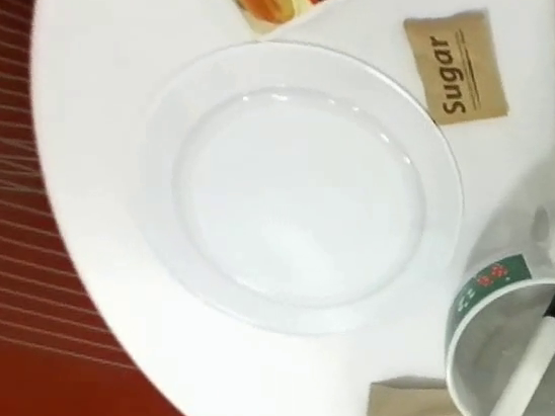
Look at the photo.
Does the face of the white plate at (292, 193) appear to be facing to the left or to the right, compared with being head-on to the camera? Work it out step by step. Normal (right, down, forward): (-0.16, 0.32, -0.94)
Result: left
